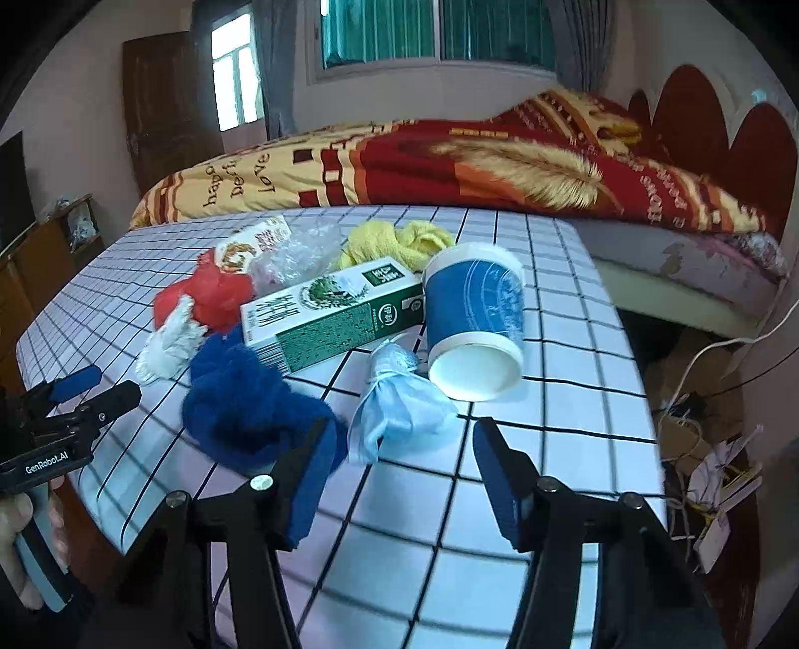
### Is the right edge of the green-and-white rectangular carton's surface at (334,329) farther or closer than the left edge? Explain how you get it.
Normal (right, down, forward): x=0.47, y=0.50, z=-0.73
Result: farther

